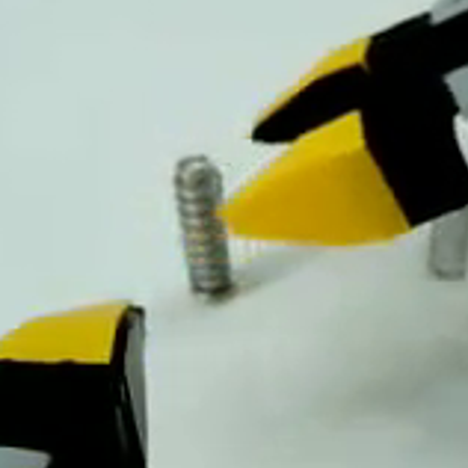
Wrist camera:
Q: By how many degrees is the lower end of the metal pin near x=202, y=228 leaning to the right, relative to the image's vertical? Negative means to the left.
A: 9
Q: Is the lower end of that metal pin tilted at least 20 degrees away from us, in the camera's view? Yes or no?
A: Yes.
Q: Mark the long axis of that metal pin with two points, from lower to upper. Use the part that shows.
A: x=214, y=298 and x=192, y=157
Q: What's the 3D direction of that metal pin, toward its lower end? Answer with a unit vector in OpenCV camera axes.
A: [0.07, 0.71, 0.70]
